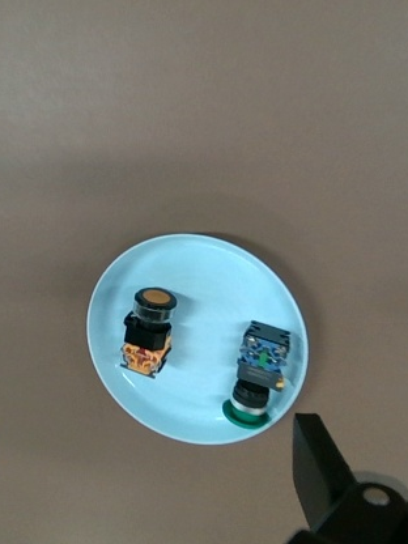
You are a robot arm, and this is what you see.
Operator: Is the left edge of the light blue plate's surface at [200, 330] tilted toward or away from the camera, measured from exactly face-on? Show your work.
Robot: Normal (right, down, forward): x=-0.23, y=0.29, z=-0.93
Result: Away
